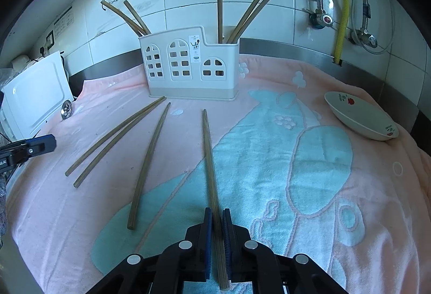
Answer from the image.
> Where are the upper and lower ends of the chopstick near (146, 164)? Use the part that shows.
(169, 102) and (129, 229)
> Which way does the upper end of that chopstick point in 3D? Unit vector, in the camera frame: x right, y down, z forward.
[-0.05, -0.64, 0.77]
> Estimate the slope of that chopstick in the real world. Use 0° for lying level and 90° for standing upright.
1°.
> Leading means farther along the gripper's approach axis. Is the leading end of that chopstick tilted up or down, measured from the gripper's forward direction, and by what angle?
Up by 34°.
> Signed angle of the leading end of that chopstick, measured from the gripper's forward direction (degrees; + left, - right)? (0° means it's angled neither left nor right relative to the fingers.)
3
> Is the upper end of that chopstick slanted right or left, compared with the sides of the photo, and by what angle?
Right by 17°.
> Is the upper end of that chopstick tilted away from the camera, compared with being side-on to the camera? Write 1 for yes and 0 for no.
1
